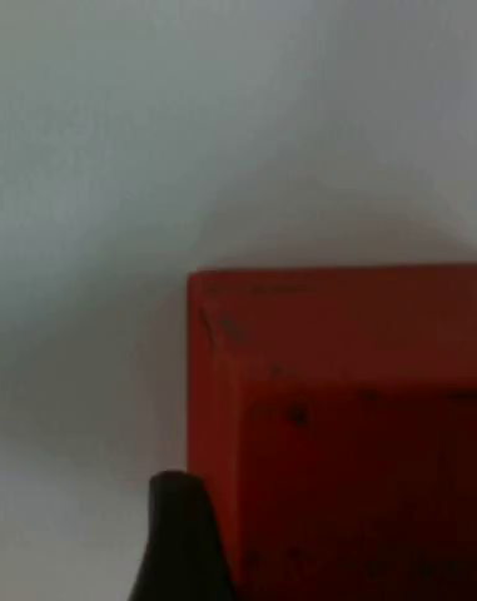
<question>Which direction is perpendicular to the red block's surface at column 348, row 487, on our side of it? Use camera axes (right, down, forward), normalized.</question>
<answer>(0.06, 0.09, -0.99)</answer>
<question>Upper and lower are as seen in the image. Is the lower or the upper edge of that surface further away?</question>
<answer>lower</answer>
